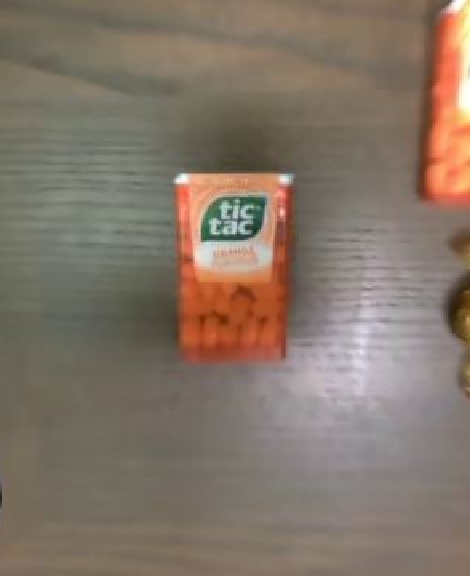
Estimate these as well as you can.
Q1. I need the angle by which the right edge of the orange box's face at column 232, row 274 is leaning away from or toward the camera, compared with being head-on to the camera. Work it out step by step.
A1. Normal (right, down, forward): (0.00, 0.29, -0.96)
Result: 0 deg.

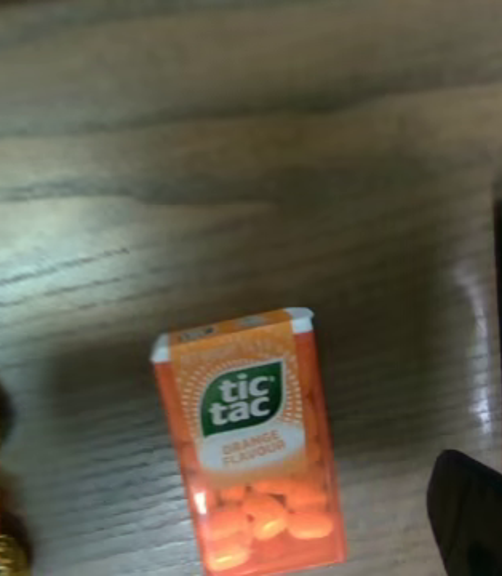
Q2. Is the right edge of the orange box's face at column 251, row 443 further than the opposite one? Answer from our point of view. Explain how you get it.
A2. Normal (right, down, forward): (0.17, 0.12, -0.98)
Result: Yes.

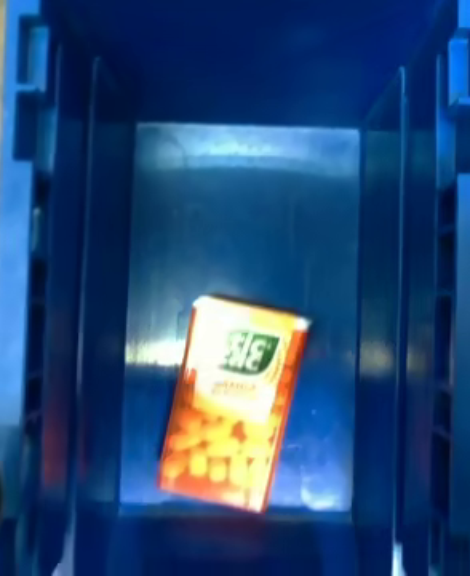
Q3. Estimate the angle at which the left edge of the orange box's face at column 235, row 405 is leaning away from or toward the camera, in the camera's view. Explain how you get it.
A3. Normal (right, down, forward): (-0.07, 0.01, -1.00)
Result: 4 deg away.

